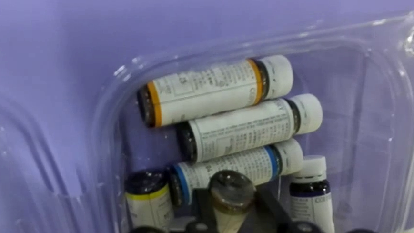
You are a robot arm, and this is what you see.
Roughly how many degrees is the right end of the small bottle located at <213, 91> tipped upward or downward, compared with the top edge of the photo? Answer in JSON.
{"direction": "up", "degrees": 13}
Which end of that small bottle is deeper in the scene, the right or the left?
The right end.
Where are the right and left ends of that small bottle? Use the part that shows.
<293, 72> and <139, 108>
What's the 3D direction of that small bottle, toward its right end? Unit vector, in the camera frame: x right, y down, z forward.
[0.93, -0.22, 0.31]
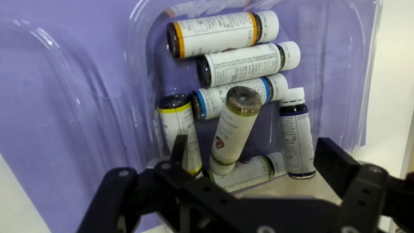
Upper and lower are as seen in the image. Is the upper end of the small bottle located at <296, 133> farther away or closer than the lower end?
Closer.
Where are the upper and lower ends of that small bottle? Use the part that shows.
<290, 88> and <302, 178>
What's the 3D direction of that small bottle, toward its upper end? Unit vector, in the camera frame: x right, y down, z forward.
[-0.16, -0.98, -0.08]
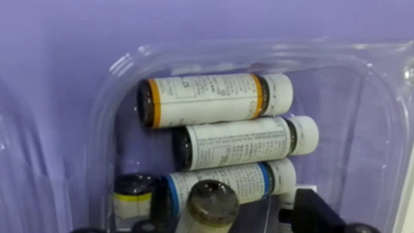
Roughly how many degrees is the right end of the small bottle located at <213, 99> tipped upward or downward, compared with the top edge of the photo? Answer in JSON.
{"direction": "up", "degrees": 4}
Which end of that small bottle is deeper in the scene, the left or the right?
The right end.
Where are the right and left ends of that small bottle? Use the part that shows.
<293, 93> and <137, 105>
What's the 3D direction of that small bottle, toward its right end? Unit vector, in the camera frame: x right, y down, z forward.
[0.92, -0.08, 0.39]
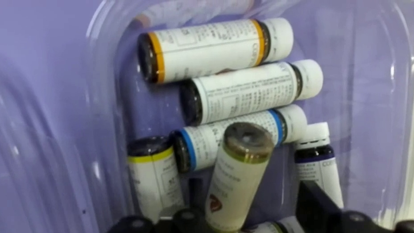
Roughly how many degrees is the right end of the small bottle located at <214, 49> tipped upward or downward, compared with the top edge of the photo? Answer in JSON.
{"direction": "up", "degrees": 9}
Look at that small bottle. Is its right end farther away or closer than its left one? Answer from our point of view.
Farther away.
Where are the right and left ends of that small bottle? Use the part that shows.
<293, 37> and <138, 61>
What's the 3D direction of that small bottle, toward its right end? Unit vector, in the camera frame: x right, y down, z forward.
[0.91, -0.20, 0.37]
